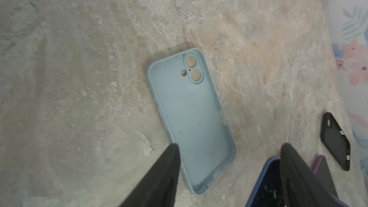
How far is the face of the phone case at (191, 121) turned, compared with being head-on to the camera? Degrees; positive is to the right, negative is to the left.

31

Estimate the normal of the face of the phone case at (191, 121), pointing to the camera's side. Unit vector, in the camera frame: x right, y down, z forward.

(0.48, 0.01, -0.88)

